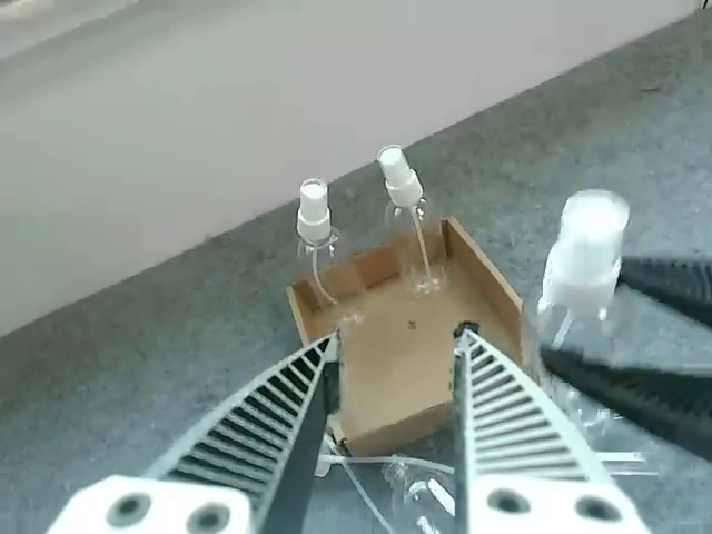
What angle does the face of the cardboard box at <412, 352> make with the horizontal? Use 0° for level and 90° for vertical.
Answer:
0 degrees.
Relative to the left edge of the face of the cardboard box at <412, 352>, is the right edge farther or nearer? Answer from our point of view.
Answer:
Nearer.
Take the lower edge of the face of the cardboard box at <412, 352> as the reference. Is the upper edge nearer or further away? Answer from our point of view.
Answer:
Further away.
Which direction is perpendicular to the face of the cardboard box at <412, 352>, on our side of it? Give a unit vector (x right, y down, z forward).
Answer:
[-0.26, -0.62, -0.74]
